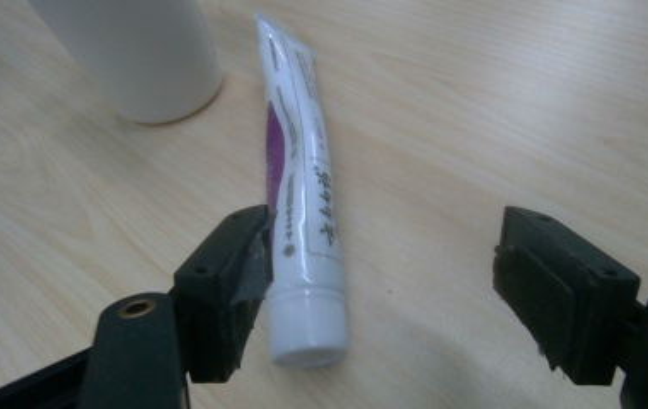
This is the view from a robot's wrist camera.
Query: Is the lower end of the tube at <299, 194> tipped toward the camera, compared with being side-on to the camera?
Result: yes
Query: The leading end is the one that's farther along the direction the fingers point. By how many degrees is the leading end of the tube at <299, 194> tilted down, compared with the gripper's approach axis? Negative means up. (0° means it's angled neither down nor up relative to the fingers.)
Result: -38
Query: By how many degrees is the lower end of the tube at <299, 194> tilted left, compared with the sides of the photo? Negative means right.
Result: -4
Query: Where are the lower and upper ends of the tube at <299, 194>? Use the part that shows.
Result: <312, 367> and <286, 15>
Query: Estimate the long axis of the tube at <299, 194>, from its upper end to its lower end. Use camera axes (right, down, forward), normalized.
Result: x=0.10, y=0.82, z=-0.56
